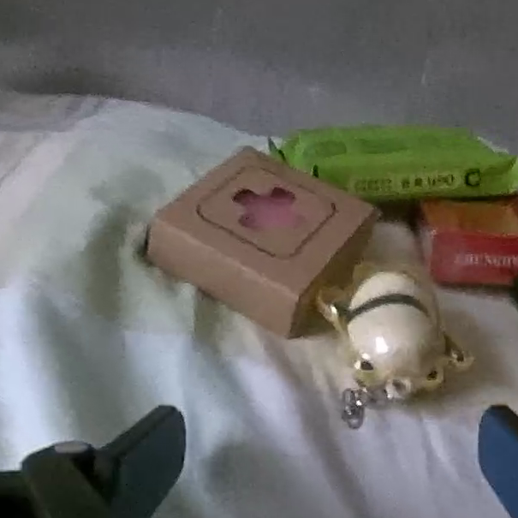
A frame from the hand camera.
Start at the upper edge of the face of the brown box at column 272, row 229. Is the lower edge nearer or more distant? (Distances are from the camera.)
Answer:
nearer
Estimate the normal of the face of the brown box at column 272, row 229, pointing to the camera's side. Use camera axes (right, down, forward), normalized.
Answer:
x=0.14, y=-0.74, z=-0.66
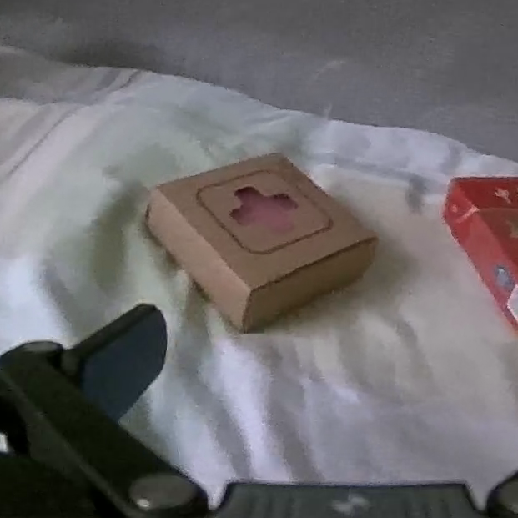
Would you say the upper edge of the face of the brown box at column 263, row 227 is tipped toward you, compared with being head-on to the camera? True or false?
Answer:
false
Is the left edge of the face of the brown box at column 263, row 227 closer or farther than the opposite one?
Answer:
closer
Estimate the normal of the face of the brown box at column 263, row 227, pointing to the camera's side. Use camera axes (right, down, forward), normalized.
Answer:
x=0.12, y=-0.71, z=-0.69
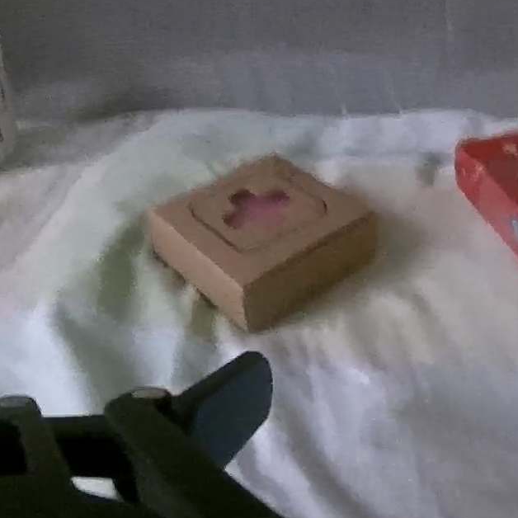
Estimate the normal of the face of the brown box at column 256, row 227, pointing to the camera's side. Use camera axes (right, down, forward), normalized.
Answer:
x=-0.13, y=-0.76, z=-0.64
